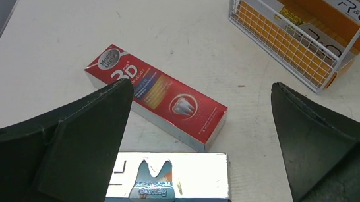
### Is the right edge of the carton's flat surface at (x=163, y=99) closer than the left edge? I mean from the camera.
Yes

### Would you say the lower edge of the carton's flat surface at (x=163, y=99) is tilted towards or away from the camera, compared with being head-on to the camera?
Towards the camera

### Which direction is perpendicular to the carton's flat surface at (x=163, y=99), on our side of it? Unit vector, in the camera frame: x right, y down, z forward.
x=-0.08, y=-0.46, z=-0.88

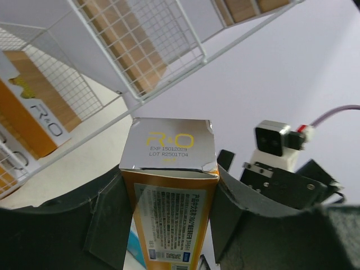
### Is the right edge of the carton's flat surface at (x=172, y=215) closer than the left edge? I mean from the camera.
Yes

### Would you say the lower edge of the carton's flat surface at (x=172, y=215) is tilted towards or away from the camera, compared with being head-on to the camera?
Away from the camera

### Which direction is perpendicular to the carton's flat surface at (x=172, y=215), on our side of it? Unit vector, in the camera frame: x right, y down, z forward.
x=-0.08, y=0.61, z=-0.79

